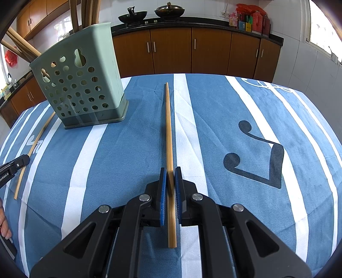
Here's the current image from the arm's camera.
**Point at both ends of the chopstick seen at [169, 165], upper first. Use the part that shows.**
[167, 82] and [173, 247]

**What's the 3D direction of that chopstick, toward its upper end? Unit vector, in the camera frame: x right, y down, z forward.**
x=-0.04, y=-0.76, z=0.65

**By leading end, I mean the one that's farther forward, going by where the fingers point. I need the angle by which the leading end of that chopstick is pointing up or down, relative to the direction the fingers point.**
35° up.

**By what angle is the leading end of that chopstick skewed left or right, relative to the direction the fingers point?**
3° left.

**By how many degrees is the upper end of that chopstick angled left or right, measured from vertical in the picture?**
2° left.

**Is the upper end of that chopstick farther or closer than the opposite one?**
Farther.

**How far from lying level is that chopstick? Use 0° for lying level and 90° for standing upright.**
0°.

